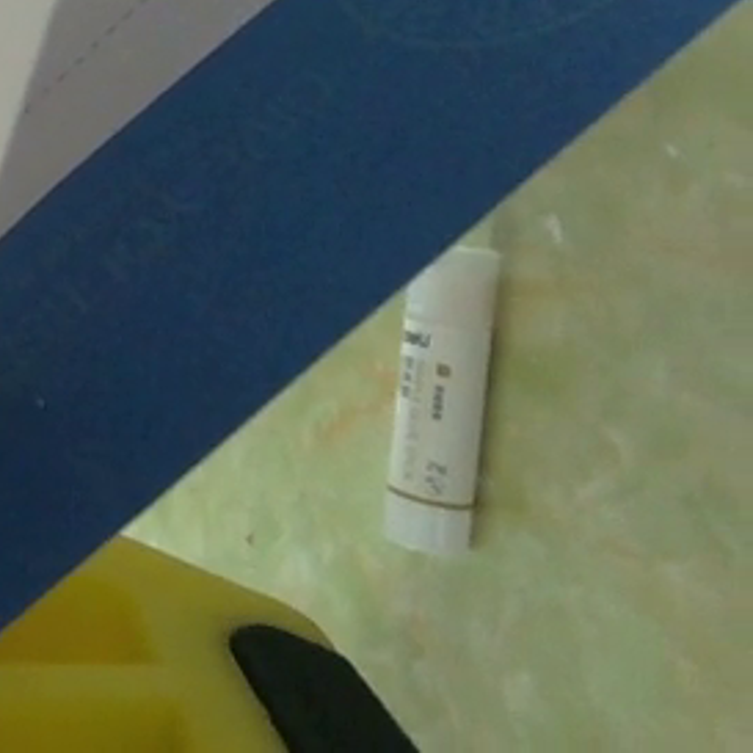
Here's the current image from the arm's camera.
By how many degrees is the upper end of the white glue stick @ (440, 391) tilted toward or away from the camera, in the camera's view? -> toward the camera by 5 degrees
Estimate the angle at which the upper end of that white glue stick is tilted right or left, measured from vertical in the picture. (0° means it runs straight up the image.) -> right by 5 degrees
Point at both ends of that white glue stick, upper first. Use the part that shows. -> (452, 237) and (427, 553)
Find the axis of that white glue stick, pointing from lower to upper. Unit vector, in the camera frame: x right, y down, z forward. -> [0.13, -0.99, -0.09]
